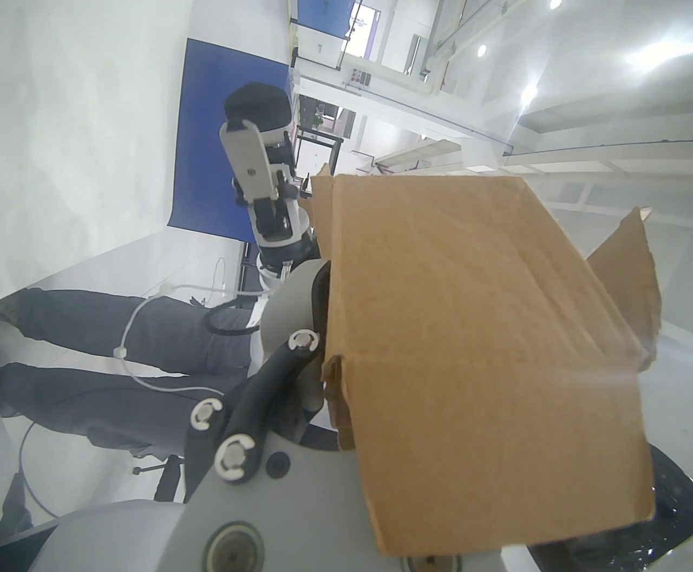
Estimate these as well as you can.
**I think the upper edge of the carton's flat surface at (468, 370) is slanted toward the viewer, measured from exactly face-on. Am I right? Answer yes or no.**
No.

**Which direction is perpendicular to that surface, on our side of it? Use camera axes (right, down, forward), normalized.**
[0.04, -0.54, -0.84]

